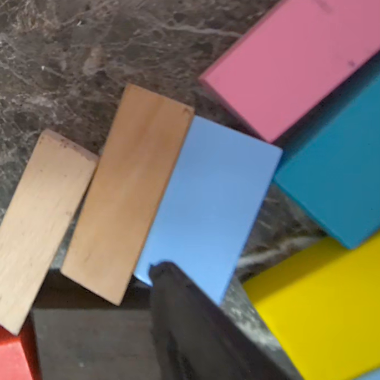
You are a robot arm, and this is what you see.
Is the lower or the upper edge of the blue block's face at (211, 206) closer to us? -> upper
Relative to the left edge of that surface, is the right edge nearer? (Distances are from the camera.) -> no
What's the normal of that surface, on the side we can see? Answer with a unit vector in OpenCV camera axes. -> (0.17, 0.23, -0.96)
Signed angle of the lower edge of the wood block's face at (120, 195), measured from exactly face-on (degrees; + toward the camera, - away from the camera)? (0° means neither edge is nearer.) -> -15
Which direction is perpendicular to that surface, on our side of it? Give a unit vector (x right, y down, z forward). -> (0.21, 0.24, -0.95)
